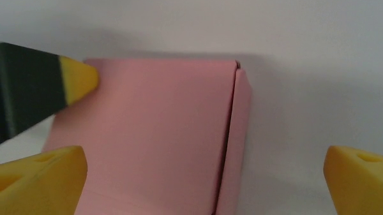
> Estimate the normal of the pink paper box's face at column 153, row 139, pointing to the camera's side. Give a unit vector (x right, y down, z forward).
(-0.39, -0.25, -0.89)
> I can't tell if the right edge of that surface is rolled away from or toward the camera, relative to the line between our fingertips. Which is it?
toward
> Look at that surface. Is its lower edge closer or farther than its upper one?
closer
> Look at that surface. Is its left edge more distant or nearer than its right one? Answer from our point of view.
more distant
